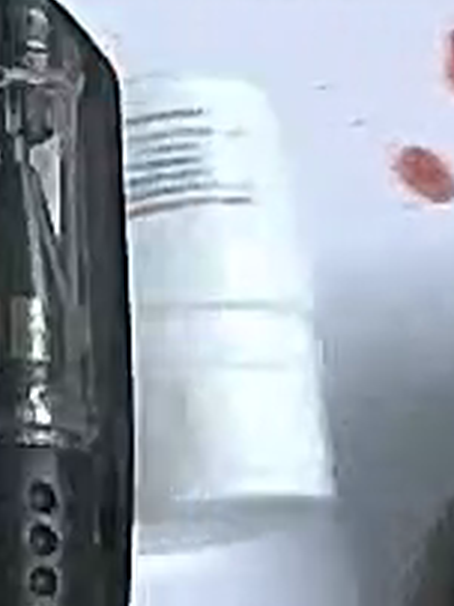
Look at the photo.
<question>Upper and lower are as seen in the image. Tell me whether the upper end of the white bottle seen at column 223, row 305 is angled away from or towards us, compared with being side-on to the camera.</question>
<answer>away</answer>
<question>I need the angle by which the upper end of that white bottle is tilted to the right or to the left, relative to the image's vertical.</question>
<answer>left by 6 deg</answer>
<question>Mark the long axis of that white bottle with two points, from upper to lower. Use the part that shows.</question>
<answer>column 199, row 72 and column 244, row 539</answer>
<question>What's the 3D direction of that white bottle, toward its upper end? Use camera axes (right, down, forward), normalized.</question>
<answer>(-0.10, -0.97, 0.22)</answer>
